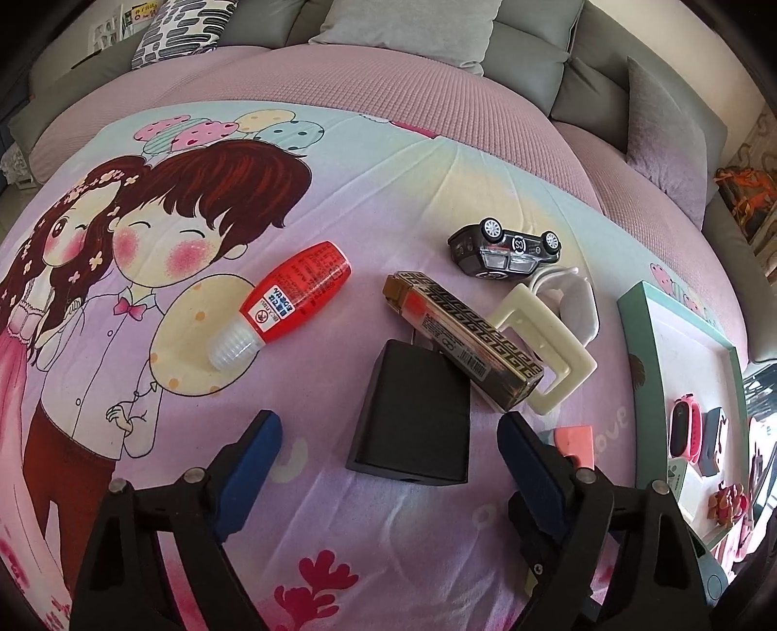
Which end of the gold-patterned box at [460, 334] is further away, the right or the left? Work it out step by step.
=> Ends: left [390, 273]; right [528, 396]
Axis, right to left (right, down, forward): (-0.57, -0.57, 0.60)
Result: Left.
